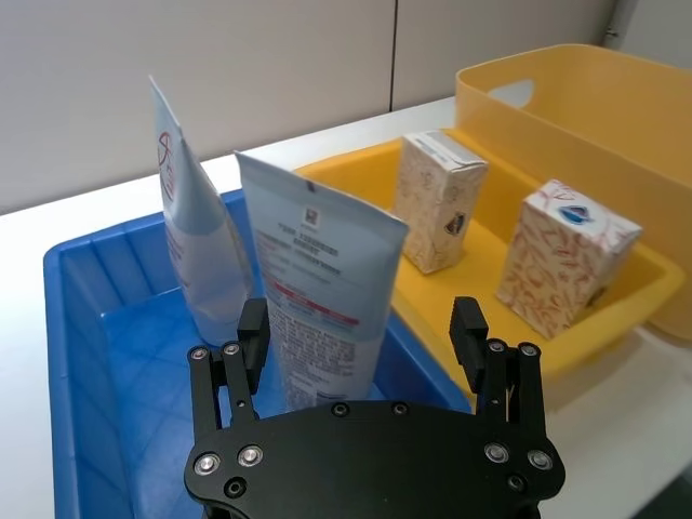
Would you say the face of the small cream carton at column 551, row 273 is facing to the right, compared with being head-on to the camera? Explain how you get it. Normal (right, down, forward): x=-0.83, y=0.44, z=-0.34
Result: no
